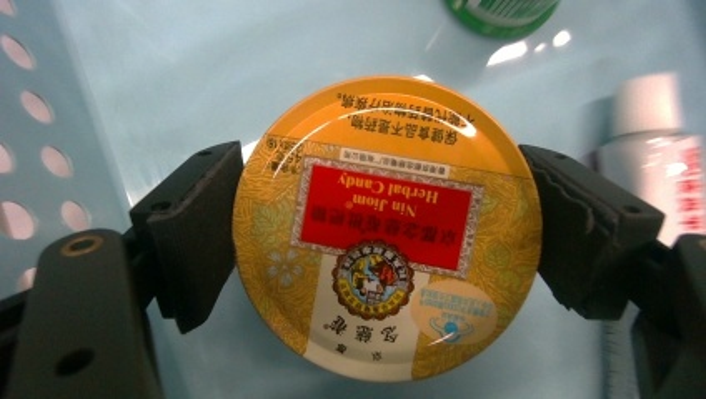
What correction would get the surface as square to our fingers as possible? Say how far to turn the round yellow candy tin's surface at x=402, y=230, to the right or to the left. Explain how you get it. Normal (right, down, forward): [-0.06, -0.01, -1.00]
Fingers: [0.00, -0.30, 0.95]
Result: Turn it 4 deg right
